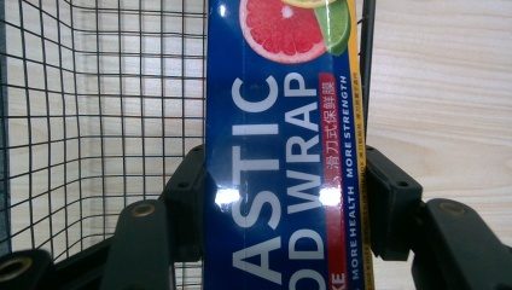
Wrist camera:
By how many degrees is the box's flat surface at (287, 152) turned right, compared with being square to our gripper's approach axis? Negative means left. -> -2
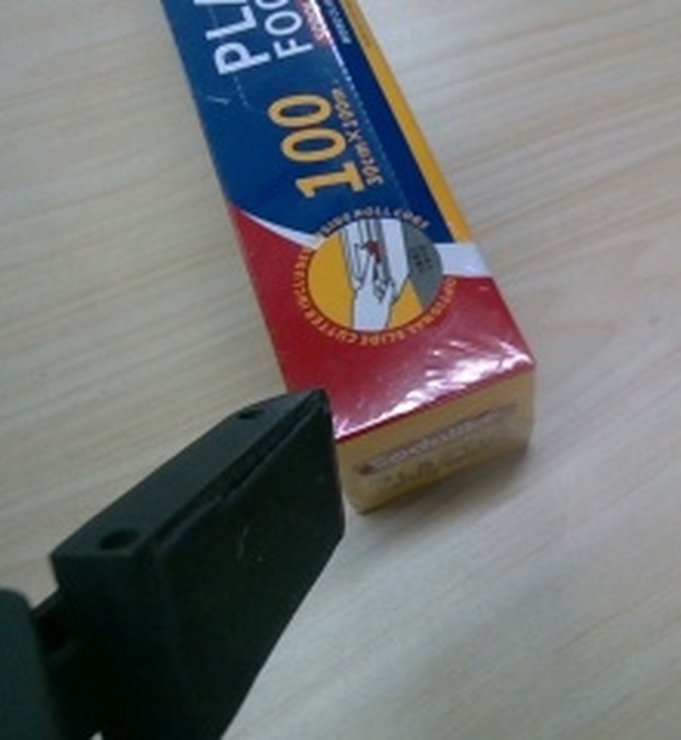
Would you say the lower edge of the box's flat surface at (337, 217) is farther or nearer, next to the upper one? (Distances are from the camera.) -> Nearer.
